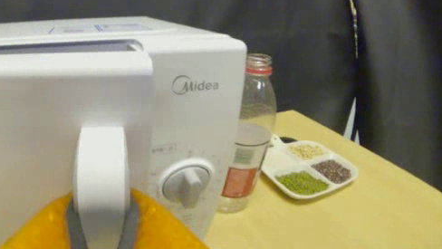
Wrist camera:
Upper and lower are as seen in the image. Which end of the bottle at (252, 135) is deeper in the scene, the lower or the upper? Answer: lower
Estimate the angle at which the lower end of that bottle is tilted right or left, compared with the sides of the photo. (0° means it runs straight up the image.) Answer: left by 11°
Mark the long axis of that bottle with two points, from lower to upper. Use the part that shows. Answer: (230, 214) and (263, 54)
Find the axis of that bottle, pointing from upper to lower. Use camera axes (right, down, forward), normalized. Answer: (-0.10, 0.92, 0.37)
